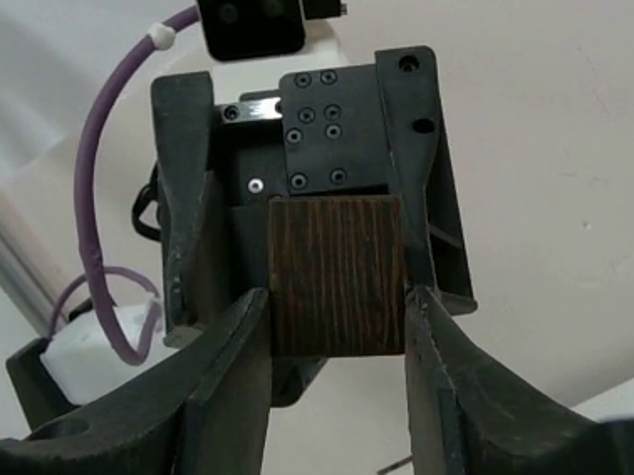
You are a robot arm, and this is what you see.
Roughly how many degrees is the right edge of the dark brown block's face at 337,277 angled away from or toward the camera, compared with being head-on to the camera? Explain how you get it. Normal (right, down, forward): (-0.07, -0.06, -1.00)
Result: Toward by 2°.
